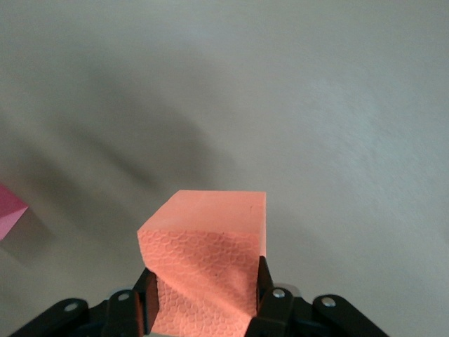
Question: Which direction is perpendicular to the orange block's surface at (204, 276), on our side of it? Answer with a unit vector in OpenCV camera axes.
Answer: x=-0.11, y=0.13, z=-0.98

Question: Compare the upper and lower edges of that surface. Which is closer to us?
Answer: The upper edge

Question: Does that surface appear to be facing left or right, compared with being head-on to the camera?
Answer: Left

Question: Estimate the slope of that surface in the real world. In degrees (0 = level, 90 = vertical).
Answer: 7°

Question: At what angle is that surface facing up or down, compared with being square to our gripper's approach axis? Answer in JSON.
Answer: {"direction": "down", "degrees": 1}

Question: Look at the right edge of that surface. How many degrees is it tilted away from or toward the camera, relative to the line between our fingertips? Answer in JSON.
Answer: {"direction": "toward", "degrees": 7}

